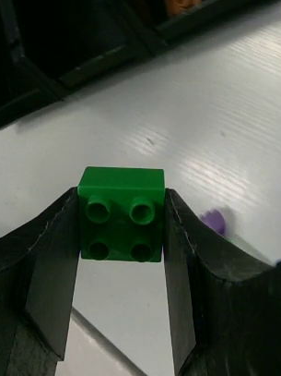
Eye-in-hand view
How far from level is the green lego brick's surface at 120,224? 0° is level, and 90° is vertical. 30 degrees
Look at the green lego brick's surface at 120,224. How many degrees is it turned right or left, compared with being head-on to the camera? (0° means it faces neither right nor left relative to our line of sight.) left by 7 degrees
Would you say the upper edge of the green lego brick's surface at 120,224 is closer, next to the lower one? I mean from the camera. yes
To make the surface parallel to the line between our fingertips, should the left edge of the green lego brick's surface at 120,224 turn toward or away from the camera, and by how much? turn it toward the camera by 3 degrees
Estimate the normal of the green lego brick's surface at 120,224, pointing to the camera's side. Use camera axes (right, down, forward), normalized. x=-0.06, y=0.39, z=-0.92
